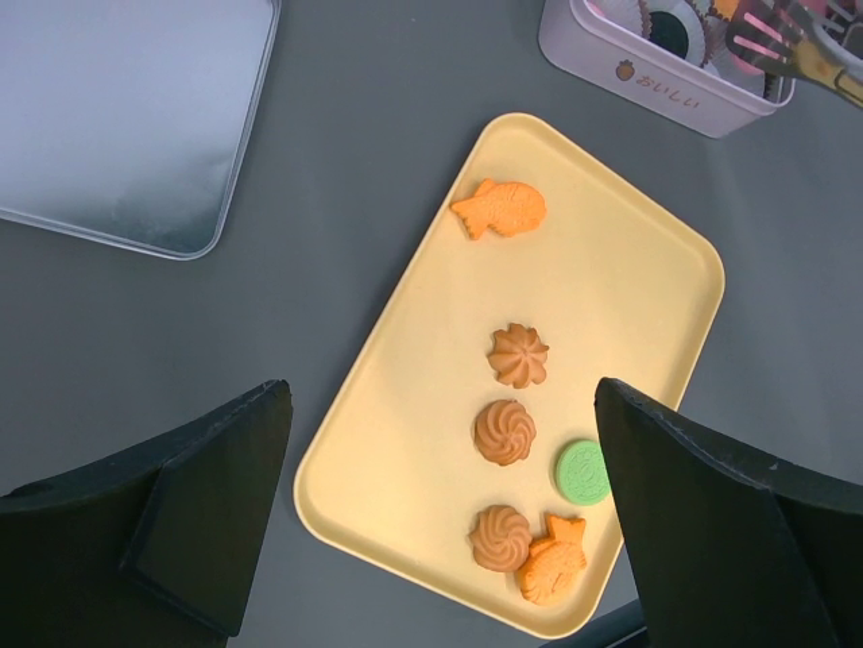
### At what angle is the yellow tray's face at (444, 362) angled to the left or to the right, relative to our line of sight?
Right by 17°.

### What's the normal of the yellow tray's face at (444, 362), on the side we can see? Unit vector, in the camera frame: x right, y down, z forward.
[0.28, -0.07, -0.96]

